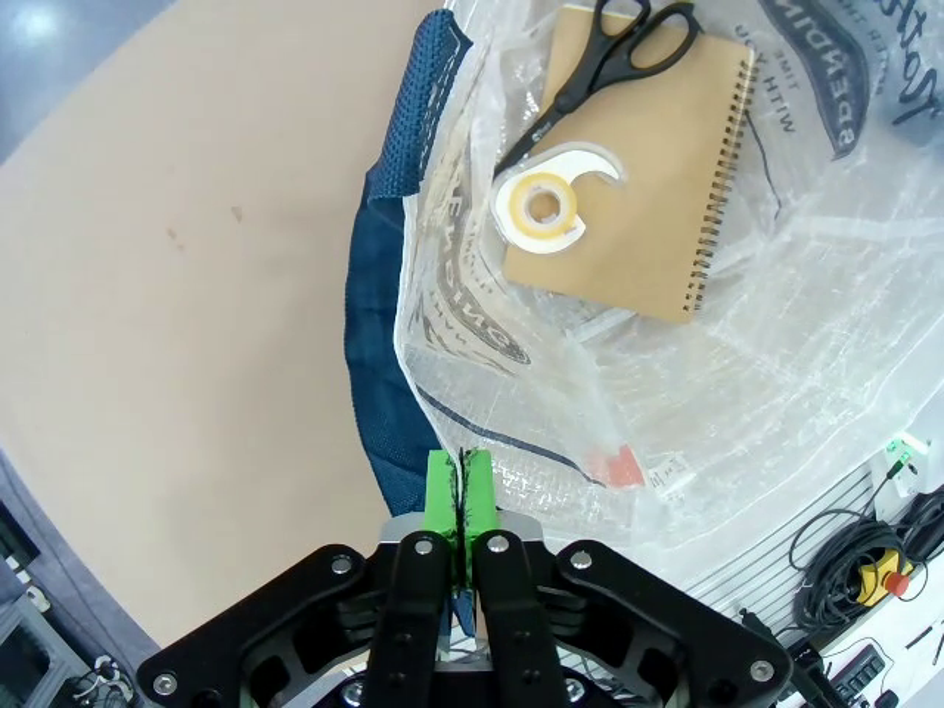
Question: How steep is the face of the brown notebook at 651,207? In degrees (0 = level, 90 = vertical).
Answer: 18°

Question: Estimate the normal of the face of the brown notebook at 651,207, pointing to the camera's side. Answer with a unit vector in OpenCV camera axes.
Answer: x=-0.24, y=0.32, z=-0.92

